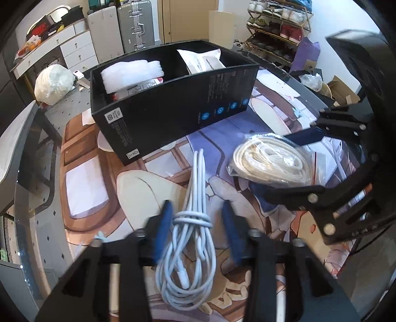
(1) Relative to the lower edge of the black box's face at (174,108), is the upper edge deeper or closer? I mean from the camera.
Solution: Closer
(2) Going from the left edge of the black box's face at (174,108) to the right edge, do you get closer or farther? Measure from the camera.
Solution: Farther
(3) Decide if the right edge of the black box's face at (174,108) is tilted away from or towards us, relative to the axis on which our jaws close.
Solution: Away from us
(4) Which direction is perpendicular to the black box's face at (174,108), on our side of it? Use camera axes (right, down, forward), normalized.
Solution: (0.54, 0.72, -0.43)
